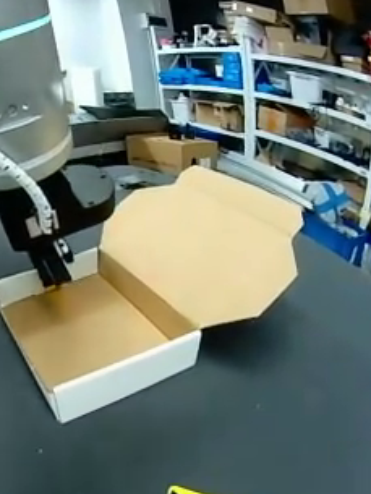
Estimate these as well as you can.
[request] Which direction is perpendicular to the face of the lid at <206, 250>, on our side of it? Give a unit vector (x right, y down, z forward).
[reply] (-0.25, -0.70, -0.67)
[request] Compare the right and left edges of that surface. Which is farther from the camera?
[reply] Left
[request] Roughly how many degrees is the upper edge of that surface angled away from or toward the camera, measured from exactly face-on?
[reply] 45° away
